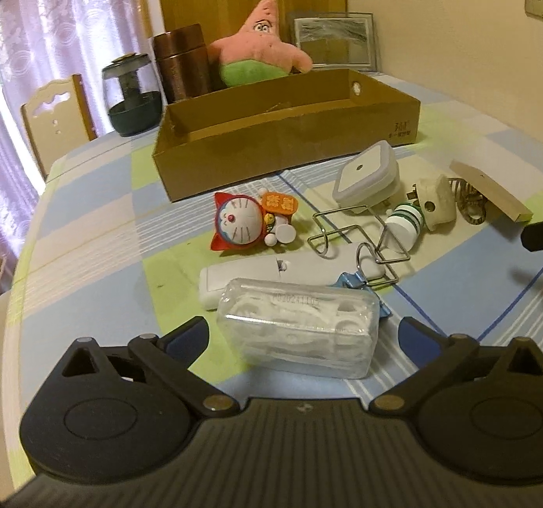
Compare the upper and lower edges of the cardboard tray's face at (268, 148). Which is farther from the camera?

The lower edge.

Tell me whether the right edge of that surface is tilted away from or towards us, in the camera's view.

Away.

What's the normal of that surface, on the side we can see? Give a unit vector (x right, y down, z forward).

(0.27, 0.69, -0.67)

